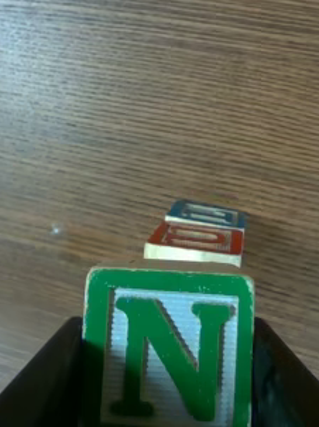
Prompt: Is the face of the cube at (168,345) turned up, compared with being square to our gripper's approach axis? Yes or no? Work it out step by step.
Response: Normal (right, down, forward): x=-0.10, y=-0.03, z=-0.99
Fingers: x=0.02, y=-0.50, z=0.87
Result: Yes.

